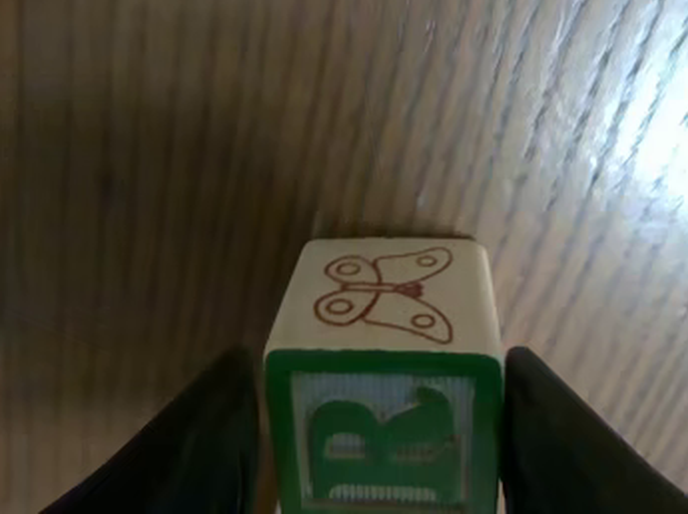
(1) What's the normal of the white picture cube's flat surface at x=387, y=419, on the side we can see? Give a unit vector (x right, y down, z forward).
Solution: [-0.13, 0.40, -0.91]
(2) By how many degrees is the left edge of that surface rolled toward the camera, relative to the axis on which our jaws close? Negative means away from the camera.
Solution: -5
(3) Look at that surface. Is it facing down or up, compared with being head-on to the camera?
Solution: Down.
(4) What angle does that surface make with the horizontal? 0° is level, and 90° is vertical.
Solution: 4°.
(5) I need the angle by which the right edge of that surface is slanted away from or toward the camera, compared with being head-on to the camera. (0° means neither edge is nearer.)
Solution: 5° toward the camera.
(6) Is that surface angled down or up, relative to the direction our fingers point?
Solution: Up.
